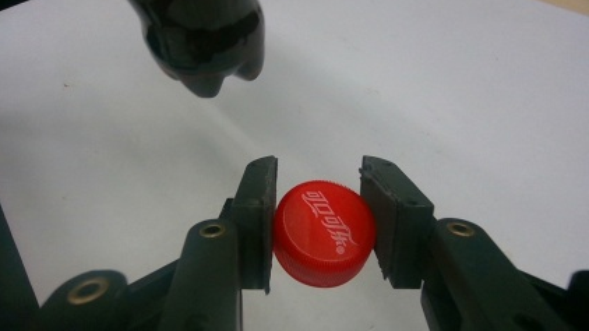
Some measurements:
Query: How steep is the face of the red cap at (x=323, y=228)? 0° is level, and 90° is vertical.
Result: 9 degrees
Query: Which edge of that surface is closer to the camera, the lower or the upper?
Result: lower
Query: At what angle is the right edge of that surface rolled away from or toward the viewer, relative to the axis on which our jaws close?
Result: away by 3 degrees
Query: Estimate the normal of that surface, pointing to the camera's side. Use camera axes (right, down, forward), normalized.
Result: (0.06, -0.60, -0.80)
